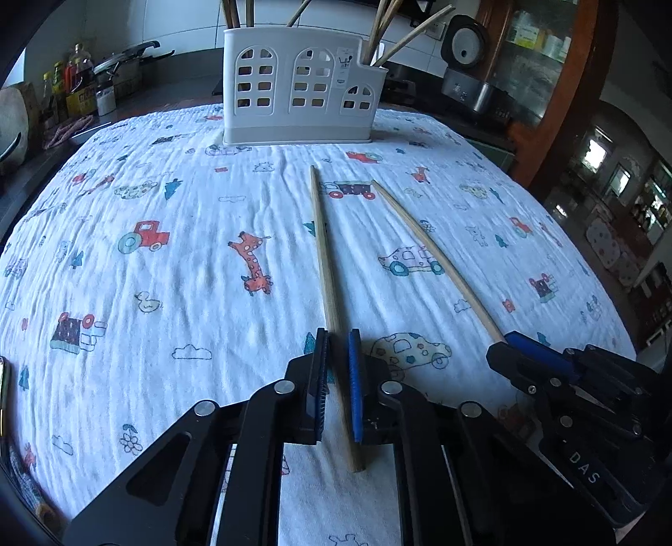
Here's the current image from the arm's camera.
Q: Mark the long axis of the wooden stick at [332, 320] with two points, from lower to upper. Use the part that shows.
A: [356, 472] and [312, 165]
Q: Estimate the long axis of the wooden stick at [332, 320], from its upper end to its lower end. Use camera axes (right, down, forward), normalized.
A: [0.13, 0.79, -0.60]
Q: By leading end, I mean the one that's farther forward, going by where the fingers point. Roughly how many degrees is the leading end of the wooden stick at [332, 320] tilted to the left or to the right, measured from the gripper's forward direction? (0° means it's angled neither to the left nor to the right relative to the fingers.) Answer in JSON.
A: {"direction": "left", "degrees": 10}
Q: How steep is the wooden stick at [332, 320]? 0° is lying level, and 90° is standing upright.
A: 2 deg
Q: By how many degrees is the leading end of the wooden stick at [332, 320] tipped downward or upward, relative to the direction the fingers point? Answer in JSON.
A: {"direction": "up", "degrees": 37}
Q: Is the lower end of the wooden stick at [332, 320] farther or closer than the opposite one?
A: closer
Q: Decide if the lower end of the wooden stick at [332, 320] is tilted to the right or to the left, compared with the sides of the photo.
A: right
